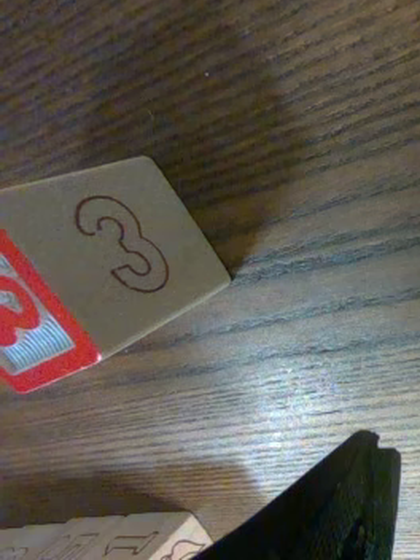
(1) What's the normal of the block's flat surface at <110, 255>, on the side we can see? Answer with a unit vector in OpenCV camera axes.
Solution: [0.55, -0.27, -0.79]
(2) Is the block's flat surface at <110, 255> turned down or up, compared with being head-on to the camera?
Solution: Up
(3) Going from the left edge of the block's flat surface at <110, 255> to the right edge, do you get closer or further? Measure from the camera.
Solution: Further
